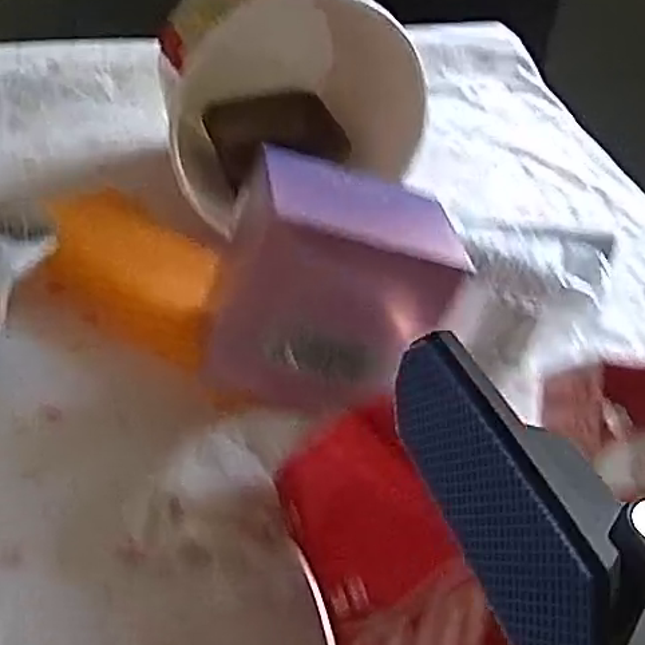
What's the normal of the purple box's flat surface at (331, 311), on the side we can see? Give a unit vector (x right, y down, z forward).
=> x=0.11, y=0.55, z=-0.83
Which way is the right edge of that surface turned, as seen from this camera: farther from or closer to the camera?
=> Farther
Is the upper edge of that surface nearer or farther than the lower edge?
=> Nearer
